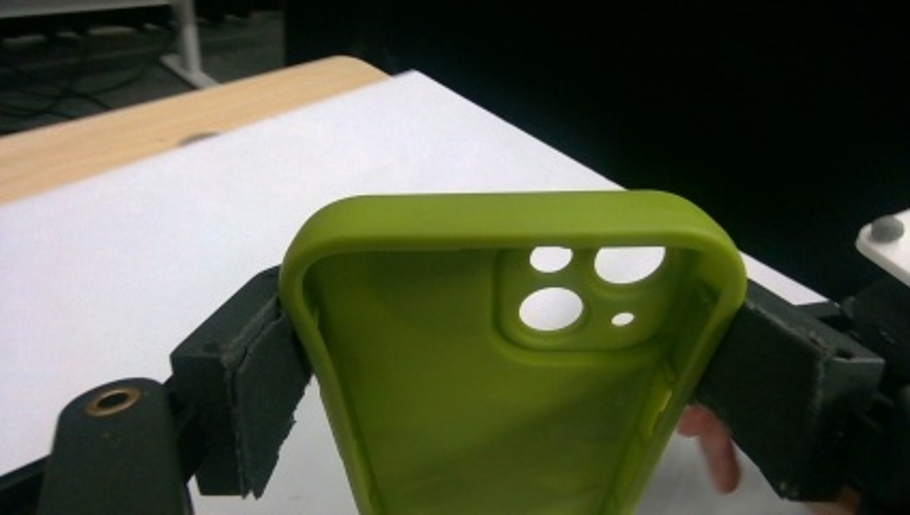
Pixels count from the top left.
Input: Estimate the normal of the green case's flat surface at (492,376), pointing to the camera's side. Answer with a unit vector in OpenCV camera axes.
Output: (0.04, 0.51, -0.86)
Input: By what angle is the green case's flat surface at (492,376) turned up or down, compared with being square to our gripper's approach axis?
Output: down by 13°
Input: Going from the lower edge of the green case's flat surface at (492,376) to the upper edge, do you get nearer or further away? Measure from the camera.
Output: nearer
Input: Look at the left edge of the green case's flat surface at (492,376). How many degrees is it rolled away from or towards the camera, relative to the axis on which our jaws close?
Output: towards the camera by 2°
